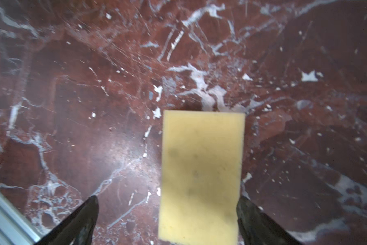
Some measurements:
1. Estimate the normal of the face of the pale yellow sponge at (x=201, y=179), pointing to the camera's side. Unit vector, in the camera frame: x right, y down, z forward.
(-0.12, 0.00, -0.99)
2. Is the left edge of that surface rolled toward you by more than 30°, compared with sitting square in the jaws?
No.
